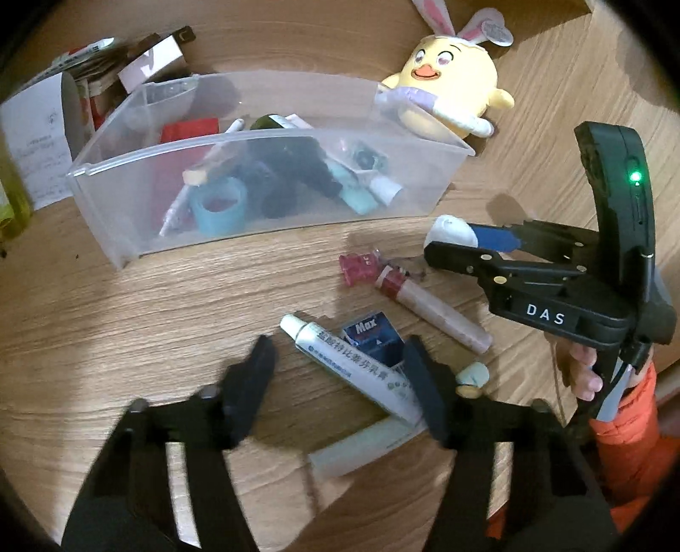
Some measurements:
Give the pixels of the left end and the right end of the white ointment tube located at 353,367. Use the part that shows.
283,316 and 425,414
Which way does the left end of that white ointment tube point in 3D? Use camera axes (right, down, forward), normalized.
(-0.79, -0.48, 0.39)
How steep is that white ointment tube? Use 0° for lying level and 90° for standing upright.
12°
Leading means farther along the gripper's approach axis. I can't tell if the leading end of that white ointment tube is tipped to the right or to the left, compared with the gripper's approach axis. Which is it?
Left
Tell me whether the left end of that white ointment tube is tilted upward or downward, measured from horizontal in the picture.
Up
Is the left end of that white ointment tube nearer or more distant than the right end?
More distant
